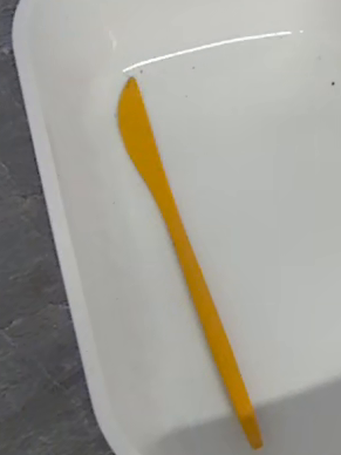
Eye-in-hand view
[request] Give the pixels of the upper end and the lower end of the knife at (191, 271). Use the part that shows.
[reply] (117, 81) and (260, 448)
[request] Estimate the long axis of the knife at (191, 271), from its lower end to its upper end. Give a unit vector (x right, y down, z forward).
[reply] [-0.30, -0.78, 0.55]
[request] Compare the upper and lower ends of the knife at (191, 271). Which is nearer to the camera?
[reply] Lower.
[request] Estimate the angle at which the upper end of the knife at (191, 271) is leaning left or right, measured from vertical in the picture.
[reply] 21 degrees left.
